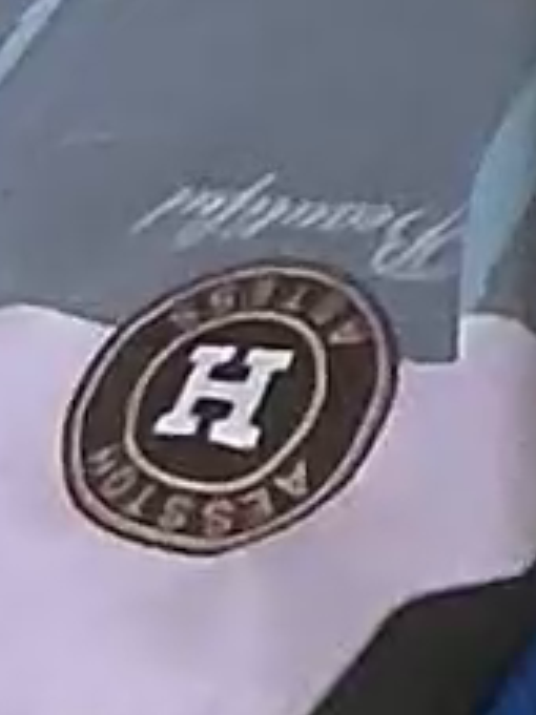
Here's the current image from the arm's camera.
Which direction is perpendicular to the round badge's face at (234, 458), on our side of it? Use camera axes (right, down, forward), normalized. x=-0.36, y=-0.67, z=-0.65
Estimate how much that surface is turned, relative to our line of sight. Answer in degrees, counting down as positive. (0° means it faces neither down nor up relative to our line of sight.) -43
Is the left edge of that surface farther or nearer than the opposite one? farther
